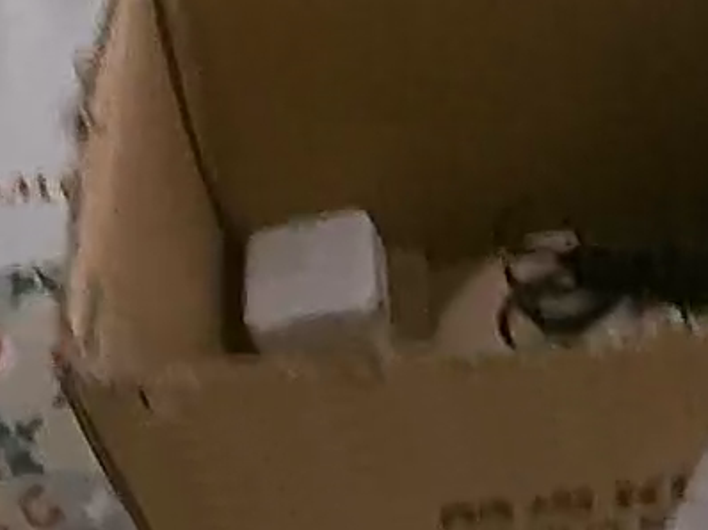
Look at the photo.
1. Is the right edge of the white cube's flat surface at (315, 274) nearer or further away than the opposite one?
nearer
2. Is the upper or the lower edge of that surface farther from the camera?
the upper edge
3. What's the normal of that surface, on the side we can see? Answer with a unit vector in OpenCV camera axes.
[-0.20, -0.61, -0.76]
